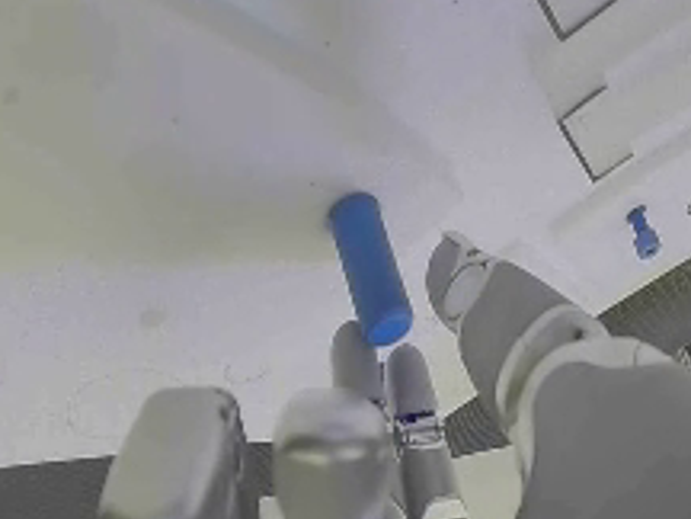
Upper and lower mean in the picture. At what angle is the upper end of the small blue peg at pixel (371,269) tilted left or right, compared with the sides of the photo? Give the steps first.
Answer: Ends: upper (347,193); lower (395,344)
Result: 17 degrees left
